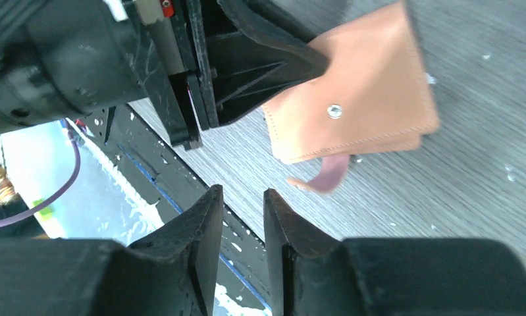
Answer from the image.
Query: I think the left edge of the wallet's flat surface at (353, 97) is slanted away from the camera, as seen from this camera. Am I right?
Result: Yes
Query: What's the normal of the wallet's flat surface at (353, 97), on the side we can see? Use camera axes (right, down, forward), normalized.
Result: [-0.54, 0.29, -0.79]
